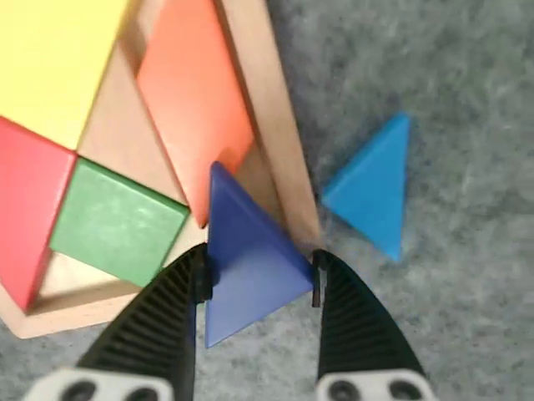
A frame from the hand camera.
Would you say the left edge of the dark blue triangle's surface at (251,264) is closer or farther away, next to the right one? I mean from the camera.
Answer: Farther away.
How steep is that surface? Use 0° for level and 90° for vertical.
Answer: 4 degrees.
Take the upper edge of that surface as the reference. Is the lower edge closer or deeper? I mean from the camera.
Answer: Deeper.
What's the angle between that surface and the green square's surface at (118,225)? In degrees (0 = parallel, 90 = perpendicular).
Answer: 4 degrees.
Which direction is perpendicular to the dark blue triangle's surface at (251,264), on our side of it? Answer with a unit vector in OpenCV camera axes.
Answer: (-0.09, 0.43, -0.90)
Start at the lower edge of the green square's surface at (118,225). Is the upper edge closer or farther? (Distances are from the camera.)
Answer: Closer.
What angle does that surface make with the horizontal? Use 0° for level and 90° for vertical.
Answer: 0 degrees.
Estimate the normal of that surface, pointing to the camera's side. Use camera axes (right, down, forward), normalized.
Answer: (-0.03, 0.46, -0.89)
